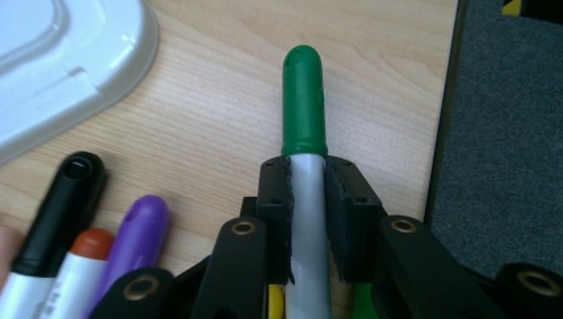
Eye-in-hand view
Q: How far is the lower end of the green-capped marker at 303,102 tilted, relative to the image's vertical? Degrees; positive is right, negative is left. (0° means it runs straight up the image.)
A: 0
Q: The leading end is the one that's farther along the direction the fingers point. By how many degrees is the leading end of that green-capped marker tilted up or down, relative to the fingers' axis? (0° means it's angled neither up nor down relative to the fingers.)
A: 61 degrees up
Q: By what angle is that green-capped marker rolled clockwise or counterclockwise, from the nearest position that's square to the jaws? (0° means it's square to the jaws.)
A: 0 degrees
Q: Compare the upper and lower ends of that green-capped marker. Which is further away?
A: upper
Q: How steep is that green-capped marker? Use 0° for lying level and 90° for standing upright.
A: 5 degrees
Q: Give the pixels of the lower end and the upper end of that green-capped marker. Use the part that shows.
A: 303,156 and 302,45
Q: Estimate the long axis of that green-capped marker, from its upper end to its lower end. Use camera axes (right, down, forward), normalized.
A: (-0.01, 0.98, -0.19)
